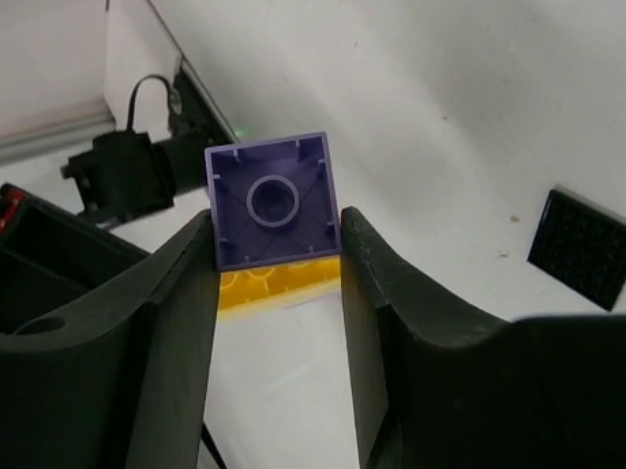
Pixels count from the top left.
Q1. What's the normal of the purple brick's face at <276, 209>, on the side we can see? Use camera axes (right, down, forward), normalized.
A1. (0.06, -0.24, -0.97)

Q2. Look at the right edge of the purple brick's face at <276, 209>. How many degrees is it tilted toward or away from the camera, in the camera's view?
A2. 0 deg

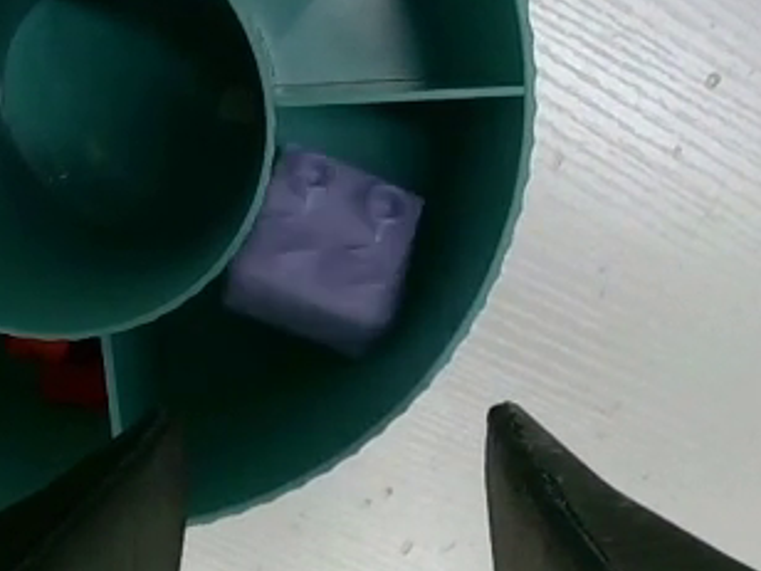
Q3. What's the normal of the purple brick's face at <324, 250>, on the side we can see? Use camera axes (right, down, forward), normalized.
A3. (0.17, 0.08, -0.98)

